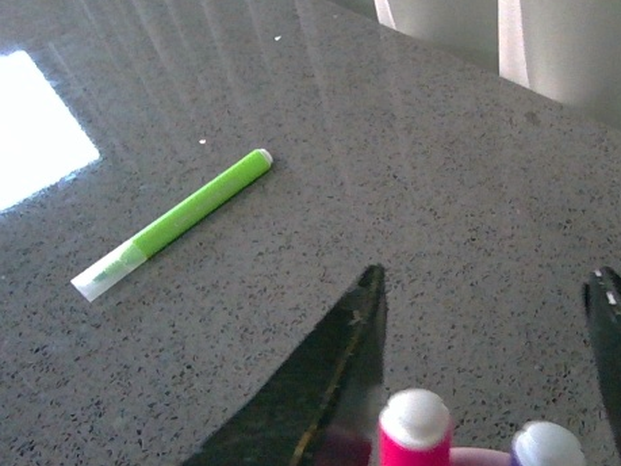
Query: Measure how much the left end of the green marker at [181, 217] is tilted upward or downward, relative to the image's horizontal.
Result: 37 degrees down.
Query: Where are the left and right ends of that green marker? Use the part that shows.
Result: [80, 292] and [268, 153]
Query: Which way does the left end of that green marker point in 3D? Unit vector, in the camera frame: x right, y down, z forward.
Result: x=-0.73, y=0.64, z=-0.26
